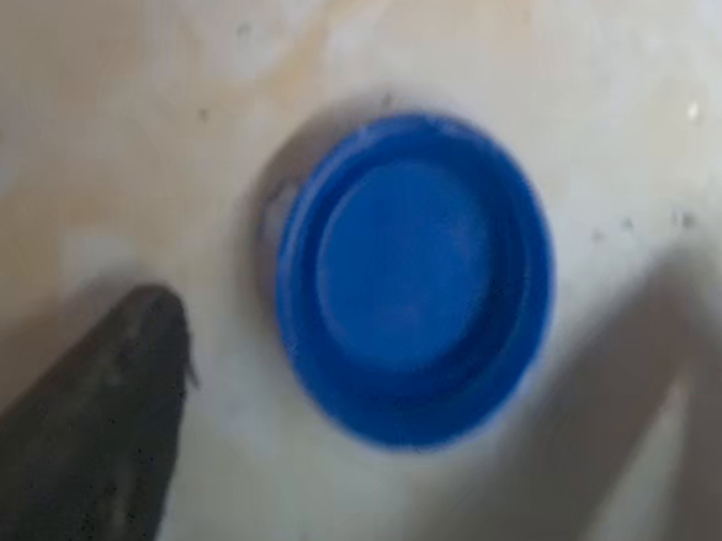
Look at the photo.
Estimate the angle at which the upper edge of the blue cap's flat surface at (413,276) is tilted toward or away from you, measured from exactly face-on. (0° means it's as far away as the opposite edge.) 7° toward.
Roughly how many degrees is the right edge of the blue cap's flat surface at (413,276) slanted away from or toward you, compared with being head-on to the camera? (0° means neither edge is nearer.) 5° away.
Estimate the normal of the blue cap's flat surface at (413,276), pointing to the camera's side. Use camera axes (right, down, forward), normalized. x=0.02, y=0.11, z=-0.99
